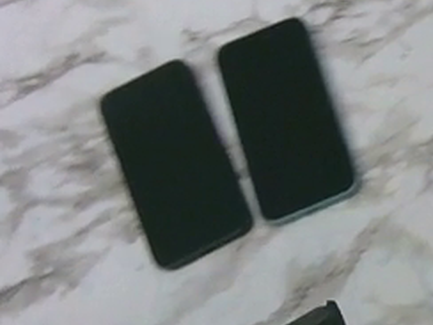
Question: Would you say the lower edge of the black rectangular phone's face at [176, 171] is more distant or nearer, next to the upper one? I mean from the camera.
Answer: nearer

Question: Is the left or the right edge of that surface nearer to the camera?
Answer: the right edge

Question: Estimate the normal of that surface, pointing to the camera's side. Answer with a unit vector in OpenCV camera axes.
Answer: [-0.50, -0.35, -0.79]

